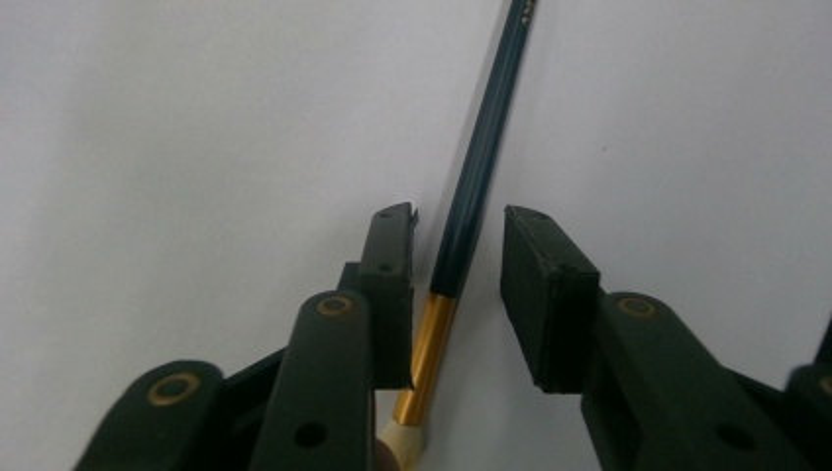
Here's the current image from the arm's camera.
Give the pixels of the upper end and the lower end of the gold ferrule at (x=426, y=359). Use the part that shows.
(x=442, y=295) and (x=410, y=427)
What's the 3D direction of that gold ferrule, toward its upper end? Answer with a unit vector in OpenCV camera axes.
(0.23, -0.97, -0.02)
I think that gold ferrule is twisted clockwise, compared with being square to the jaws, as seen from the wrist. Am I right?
yep
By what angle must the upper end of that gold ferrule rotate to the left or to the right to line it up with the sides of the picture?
turn it left by 13°
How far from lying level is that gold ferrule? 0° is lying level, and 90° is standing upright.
0°
